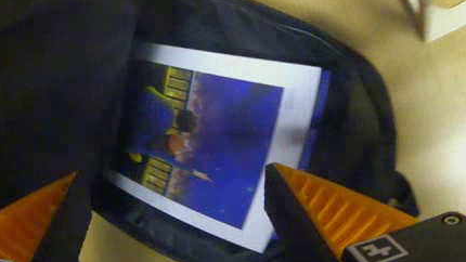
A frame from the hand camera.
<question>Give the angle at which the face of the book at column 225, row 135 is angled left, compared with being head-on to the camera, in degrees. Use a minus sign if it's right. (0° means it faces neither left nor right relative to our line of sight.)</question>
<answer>31</answer>
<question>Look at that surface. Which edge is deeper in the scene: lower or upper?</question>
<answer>lower</answer>
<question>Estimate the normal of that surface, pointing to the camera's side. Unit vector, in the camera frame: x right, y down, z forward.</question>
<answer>(-0.49, 0.12, -0.86)</answer>
